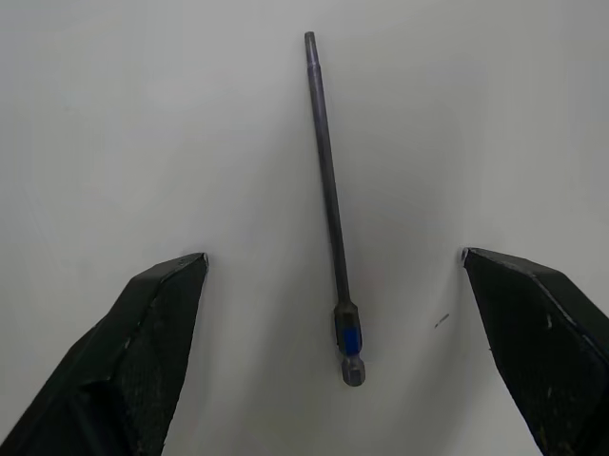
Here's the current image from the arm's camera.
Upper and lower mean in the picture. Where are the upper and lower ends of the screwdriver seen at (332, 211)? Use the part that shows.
(309, 31) and (355, 386)
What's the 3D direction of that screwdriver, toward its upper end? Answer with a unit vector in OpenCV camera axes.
(-0.14, -0.98, -0.11)
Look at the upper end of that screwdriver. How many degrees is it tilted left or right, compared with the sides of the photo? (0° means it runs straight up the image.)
7 degrees left
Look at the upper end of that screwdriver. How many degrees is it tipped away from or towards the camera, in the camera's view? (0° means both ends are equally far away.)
5 degrees towards the camera
